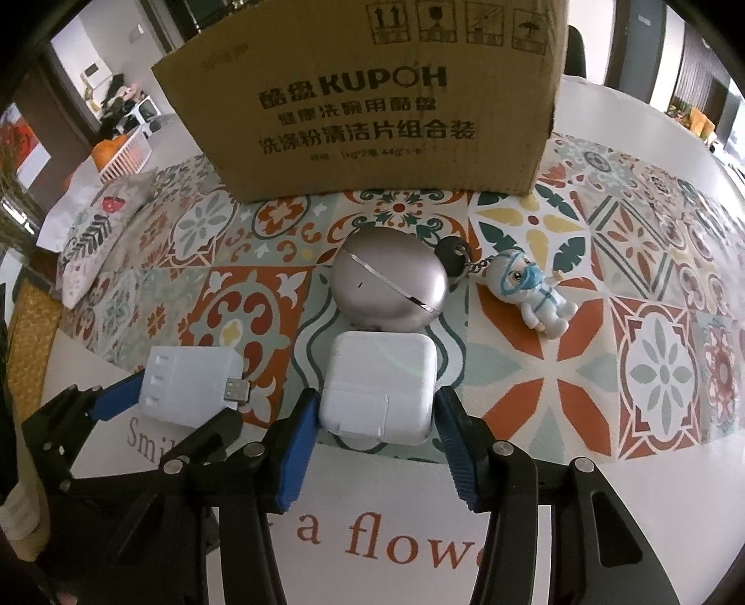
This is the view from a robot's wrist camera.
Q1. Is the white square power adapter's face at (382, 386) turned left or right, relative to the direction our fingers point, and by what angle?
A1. Left by 3 degrees.

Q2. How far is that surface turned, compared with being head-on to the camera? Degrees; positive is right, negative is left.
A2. -1

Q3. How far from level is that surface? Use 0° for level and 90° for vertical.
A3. 7 degrees.

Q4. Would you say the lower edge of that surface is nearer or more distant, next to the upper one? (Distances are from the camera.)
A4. Nearer.

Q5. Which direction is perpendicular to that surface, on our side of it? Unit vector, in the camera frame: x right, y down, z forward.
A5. (-0.05, -0.46, -0.89)

